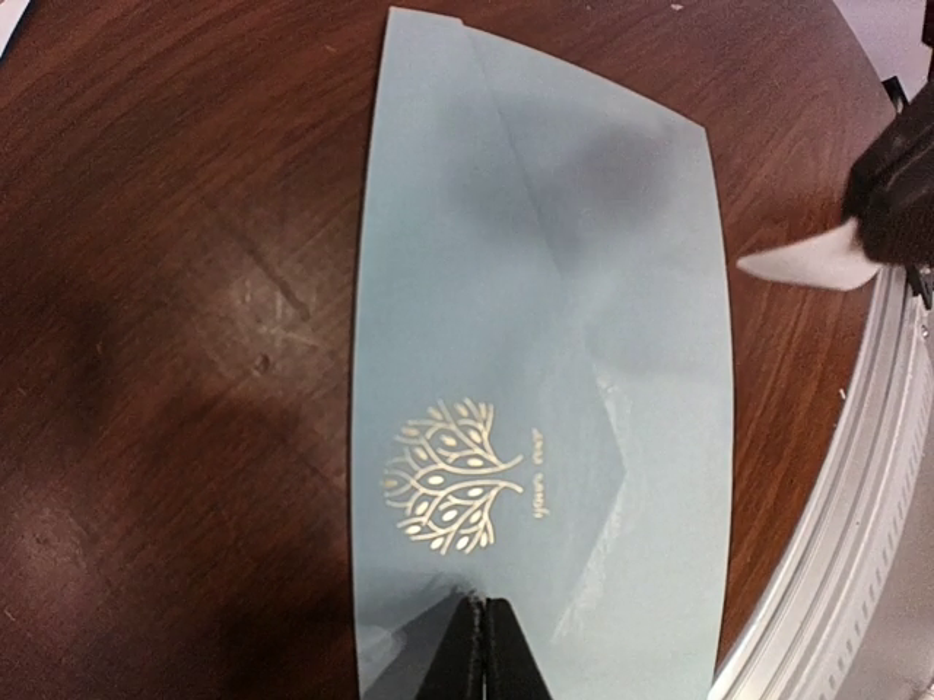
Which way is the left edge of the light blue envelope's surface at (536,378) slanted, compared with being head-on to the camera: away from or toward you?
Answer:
Toward me
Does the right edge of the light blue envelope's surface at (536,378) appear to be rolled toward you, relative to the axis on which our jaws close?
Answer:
Nope
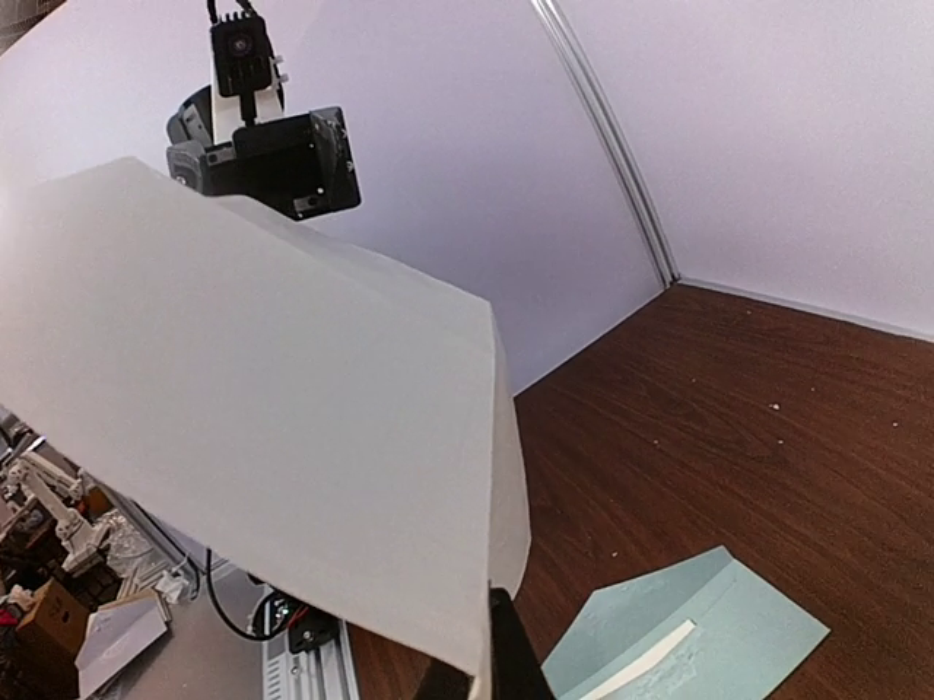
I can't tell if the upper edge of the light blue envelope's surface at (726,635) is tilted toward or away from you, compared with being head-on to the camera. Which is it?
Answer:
Away from me
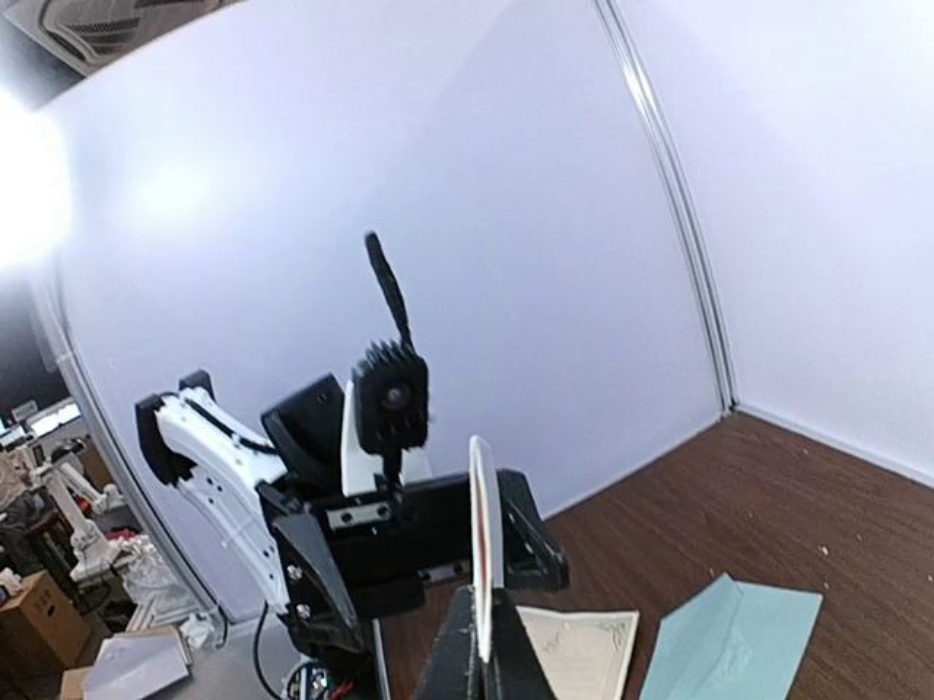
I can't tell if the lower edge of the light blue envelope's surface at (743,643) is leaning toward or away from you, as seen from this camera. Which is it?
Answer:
Toward me
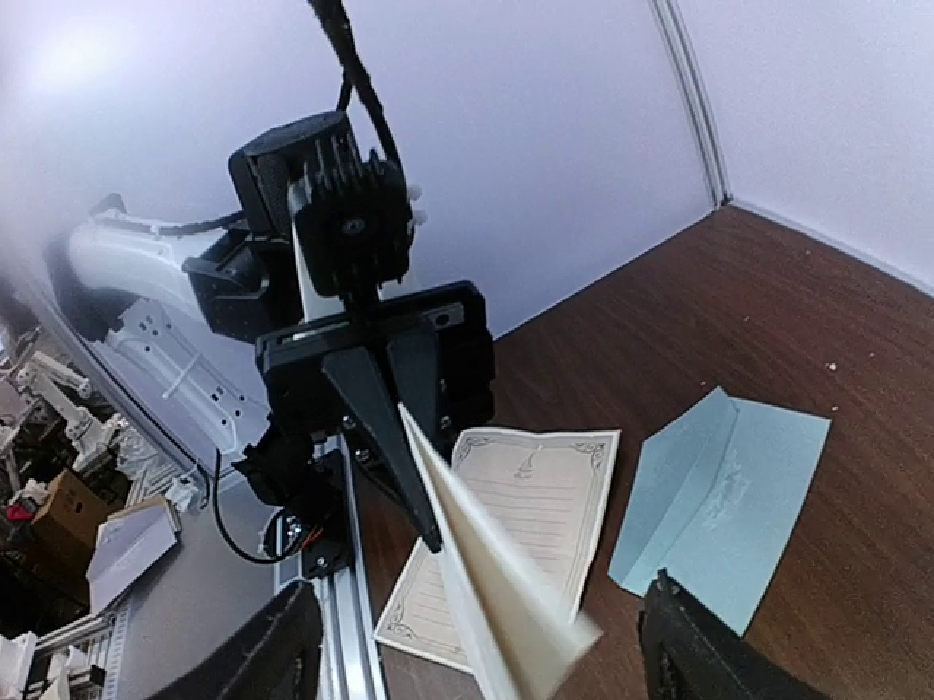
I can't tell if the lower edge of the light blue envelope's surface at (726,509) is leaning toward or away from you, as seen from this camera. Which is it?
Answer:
Toward me
